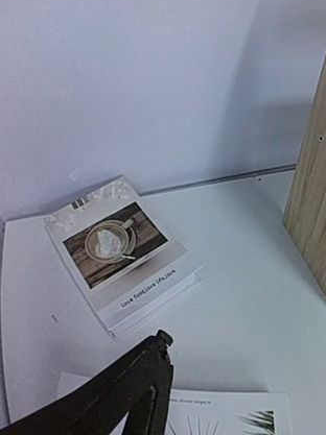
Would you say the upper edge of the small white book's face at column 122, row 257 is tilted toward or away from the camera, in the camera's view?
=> Away
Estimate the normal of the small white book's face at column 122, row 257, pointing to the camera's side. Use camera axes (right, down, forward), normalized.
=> (-0.08, -0.64, -0.77)
